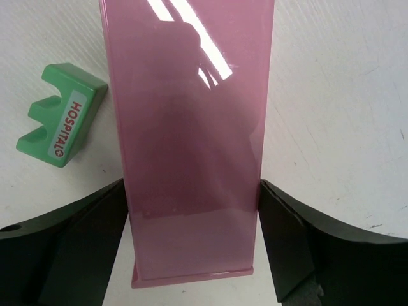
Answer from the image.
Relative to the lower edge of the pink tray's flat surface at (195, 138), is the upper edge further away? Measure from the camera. no
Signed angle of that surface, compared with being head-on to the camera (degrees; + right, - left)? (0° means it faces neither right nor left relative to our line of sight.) 7
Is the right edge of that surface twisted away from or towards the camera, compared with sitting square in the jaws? away
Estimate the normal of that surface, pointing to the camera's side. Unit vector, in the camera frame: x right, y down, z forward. (0.14, 0.35, -0.93)
